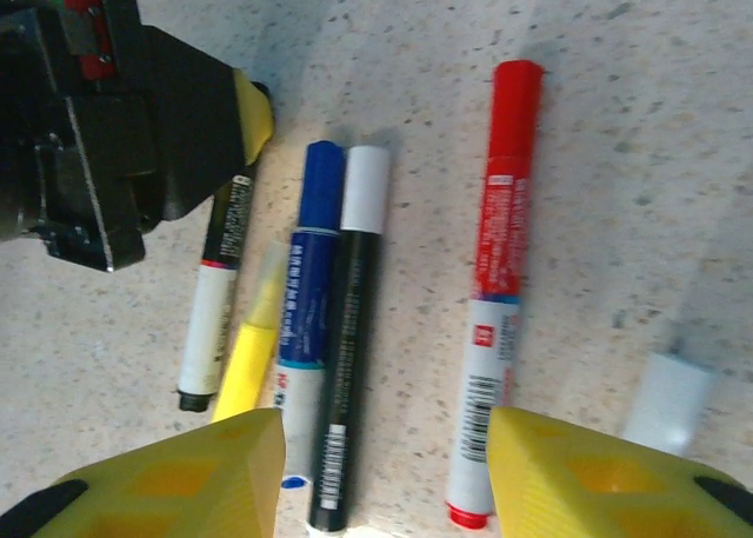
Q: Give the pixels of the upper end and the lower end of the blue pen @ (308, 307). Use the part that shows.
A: (326, 141) and (289, 487)
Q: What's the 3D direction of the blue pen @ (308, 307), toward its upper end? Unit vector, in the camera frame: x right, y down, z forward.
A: (0.10, -0.99, 0.05)
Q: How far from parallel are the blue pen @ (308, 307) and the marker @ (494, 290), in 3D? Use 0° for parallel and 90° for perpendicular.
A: 3 degrees.
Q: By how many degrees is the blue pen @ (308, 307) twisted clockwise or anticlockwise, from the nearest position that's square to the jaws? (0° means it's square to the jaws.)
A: 7 degrees clockwise.
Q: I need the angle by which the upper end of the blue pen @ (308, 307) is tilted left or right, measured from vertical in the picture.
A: 6 degrees right.
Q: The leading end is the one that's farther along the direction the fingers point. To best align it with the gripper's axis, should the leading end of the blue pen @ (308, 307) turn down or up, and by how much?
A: Turn it 59 degrees down.
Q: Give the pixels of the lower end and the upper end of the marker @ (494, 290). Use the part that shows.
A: (464, 527) and (521, 60)
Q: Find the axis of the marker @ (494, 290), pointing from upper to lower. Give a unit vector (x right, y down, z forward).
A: (-0.13, 0.99, -0.02)
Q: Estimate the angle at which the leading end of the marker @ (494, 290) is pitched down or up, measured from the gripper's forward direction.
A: 61 degrees up.
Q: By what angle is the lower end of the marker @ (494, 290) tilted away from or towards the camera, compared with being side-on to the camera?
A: 1 degree towards.
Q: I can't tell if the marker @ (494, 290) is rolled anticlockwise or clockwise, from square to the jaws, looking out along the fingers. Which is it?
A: Clockwise.
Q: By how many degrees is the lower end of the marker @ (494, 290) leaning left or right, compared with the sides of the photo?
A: 7 degrees left.
